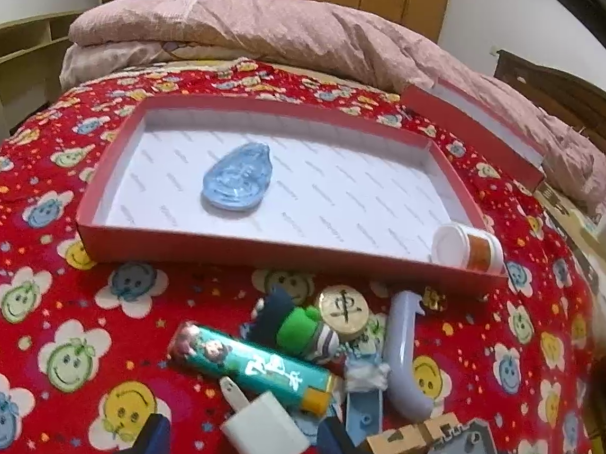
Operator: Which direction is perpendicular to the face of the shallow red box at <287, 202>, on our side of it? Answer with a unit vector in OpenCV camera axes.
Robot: [0.25, -0.68, -0.69]
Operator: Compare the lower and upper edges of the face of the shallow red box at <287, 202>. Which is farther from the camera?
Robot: the upper edge
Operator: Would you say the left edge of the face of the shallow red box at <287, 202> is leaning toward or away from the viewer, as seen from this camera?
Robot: toward the viewer
